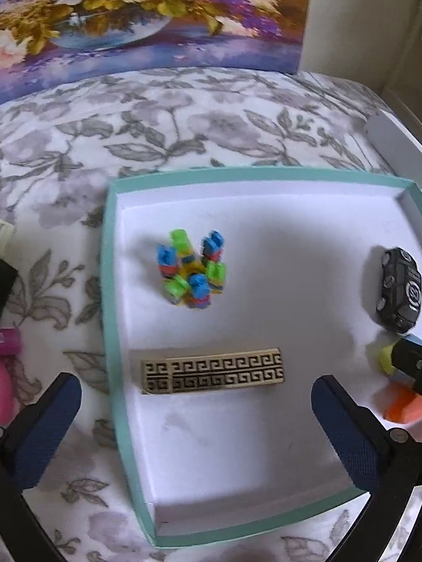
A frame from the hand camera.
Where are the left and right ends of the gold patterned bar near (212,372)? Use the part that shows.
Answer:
(140,377) and (283,364)
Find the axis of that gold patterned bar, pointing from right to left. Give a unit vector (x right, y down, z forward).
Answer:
x=-0.99, y=0.06, z=-0.12
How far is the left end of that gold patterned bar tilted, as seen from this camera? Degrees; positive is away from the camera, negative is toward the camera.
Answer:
-6
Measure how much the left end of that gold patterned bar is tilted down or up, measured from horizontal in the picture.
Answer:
5 deg down
